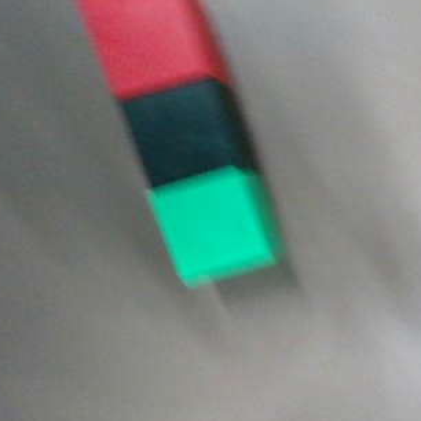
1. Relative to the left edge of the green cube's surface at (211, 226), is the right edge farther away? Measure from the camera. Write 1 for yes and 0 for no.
0
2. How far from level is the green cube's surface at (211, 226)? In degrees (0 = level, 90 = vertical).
6 degrees
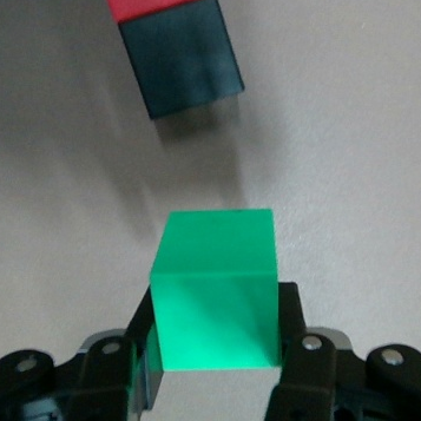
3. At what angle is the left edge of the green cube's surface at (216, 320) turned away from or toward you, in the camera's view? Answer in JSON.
{"direction": "away", "degrees": 8}
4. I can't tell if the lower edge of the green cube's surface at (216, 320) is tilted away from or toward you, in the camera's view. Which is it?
Away
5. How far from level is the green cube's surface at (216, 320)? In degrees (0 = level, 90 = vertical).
10 degrees
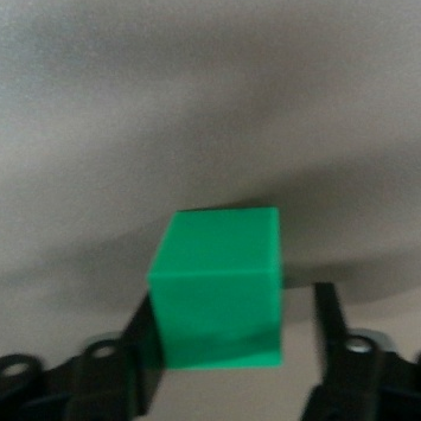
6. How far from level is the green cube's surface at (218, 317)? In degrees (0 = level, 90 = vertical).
1 degree
